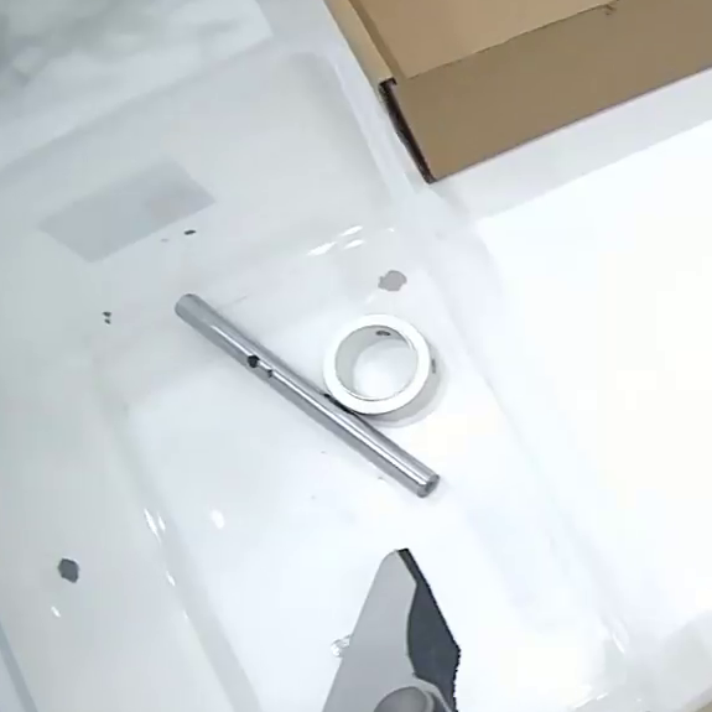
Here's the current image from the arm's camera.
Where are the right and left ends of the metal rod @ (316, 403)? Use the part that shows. (432, 489) and (179, 300)
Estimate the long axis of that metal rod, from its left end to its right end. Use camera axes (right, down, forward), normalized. (0.66, 0.54, -0.53)
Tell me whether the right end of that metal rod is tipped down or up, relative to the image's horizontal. down
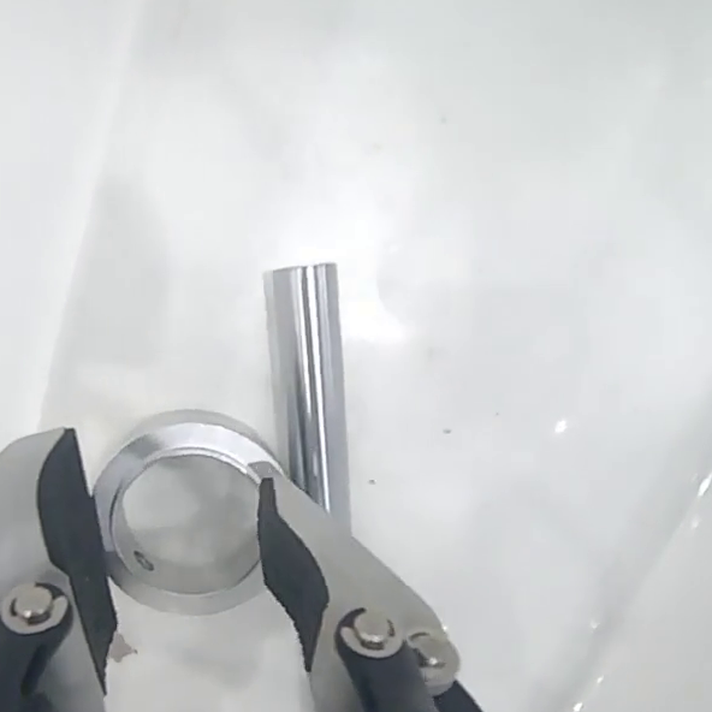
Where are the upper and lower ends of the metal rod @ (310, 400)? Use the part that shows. (294, 266) and (325, 529)
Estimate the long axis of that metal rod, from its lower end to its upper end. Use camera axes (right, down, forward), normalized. (-0.12, -0.99, -0.11)
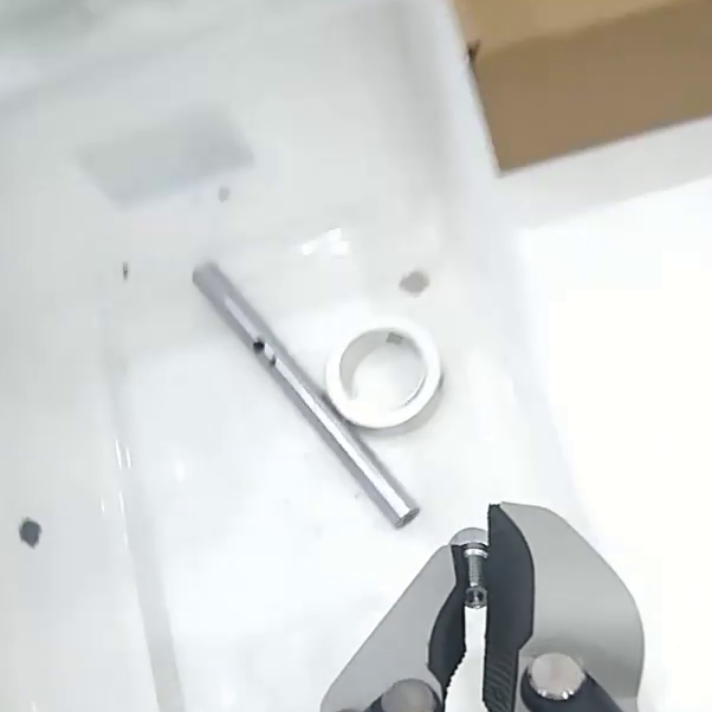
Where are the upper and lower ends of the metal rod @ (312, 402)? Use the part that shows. (201, 264) and (408, 522)
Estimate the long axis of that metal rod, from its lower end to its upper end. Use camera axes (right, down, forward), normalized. (-0.56, -0.69, 0.46)
